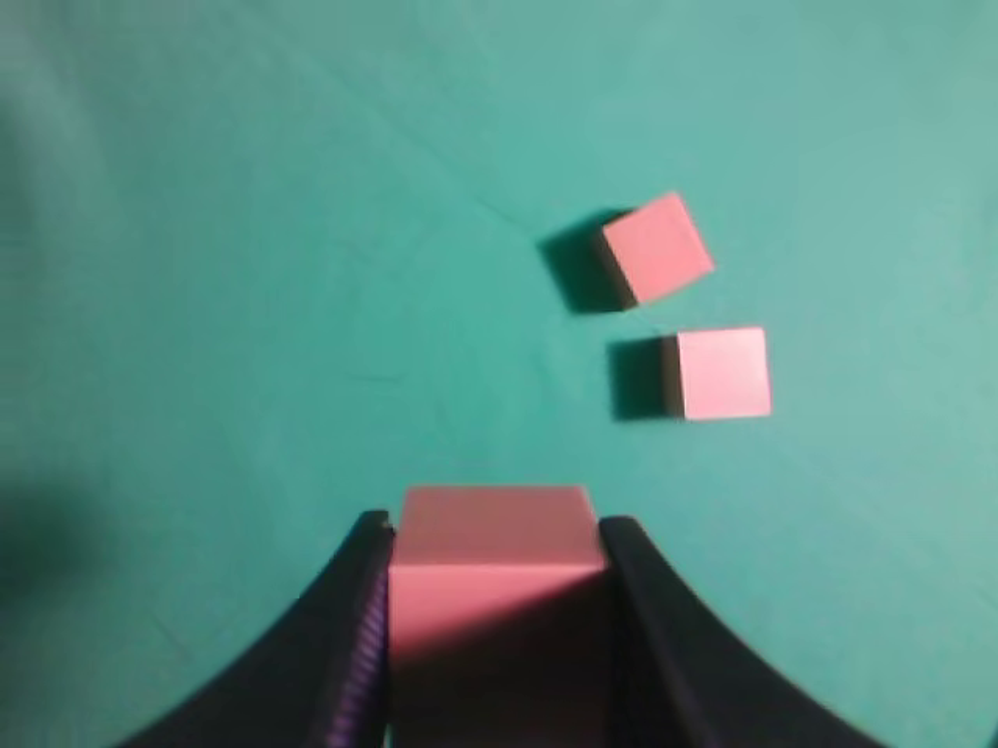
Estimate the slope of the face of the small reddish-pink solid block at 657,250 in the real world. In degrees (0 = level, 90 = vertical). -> 2°
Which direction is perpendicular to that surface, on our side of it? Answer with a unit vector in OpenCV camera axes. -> (-0.01, 0.03, -1.00)
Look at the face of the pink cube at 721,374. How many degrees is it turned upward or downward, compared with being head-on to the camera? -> downward by 2°
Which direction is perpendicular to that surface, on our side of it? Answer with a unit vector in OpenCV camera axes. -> (-0.03, 0.03, -1.00)
